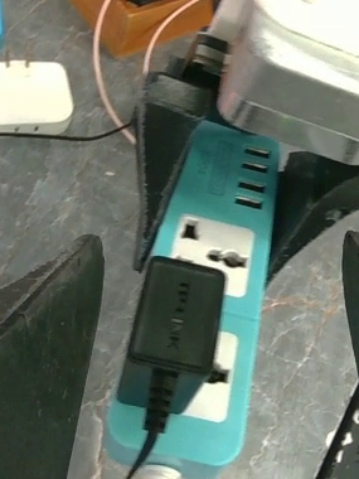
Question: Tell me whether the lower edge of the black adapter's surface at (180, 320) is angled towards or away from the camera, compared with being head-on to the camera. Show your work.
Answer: Normal (right, down, forward): (0.13, -0.40, -0.91)
Result: Towards

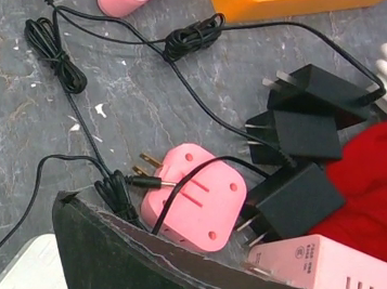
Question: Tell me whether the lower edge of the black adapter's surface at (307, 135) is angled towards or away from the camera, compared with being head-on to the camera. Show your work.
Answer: Normal (right, down, forward): (0.60, -0.29, -0.74)
Result: Towards

